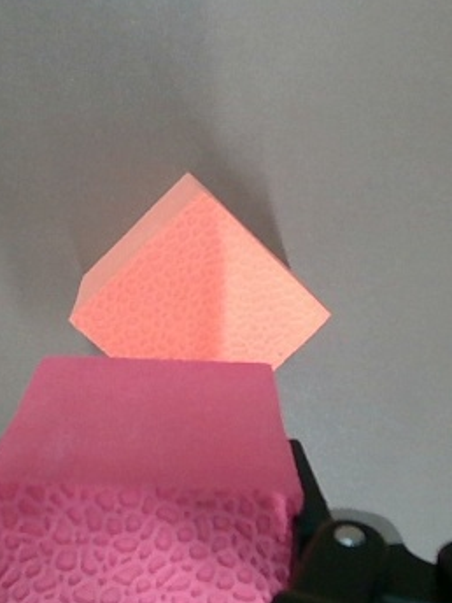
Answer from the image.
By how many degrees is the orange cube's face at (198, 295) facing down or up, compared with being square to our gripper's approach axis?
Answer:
5° down.
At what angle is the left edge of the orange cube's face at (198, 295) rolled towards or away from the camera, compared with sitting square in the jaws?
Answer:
4° towards.
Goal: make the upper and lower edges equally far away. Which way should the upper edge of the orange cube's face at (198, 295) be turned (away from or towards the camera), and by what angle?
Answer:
Turn it 15° away from the camera.
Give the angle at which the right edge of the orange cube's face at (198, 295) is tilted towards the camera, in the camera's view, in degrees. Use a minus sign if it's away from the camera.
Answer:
-5
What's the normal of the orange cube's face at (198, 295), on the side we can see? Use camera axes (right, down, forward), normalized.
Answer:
[0.12, 0.26, -0.96]
